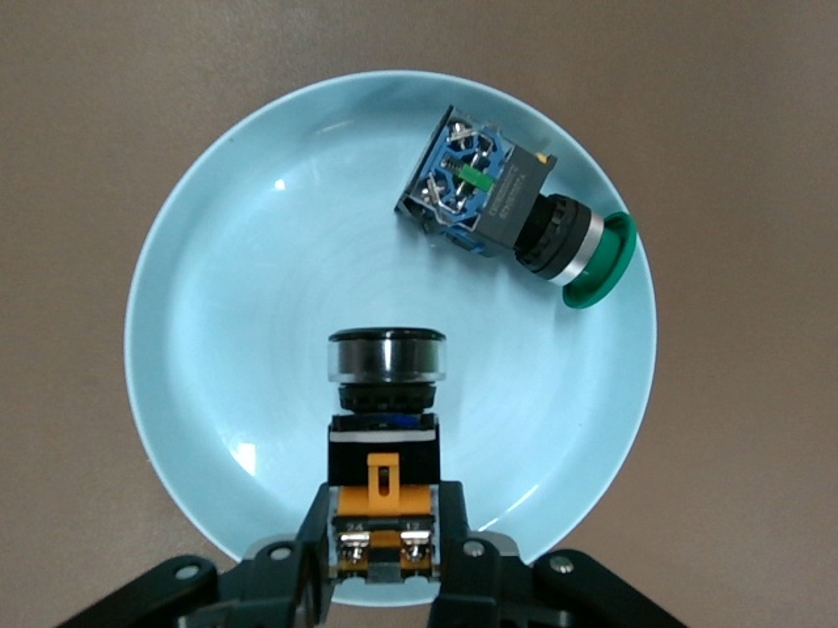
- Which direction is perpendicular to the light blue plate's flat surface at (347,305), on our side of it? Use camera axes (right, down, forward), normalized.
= [0.20, 0.08, -0.98]
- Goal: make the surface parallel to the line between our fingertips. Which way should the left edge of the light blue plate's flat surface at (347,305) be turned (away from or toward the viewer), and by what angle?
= Turn it 12 degrees away from the viewer
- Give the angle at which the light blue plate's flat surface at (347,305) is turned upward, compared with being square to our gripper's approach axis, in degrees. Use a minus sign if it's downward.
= 0
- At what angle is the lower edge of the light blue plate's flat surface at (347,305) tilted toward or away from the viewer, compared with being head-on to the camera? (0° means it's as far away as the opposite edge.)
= 4 degrees away from the viewer
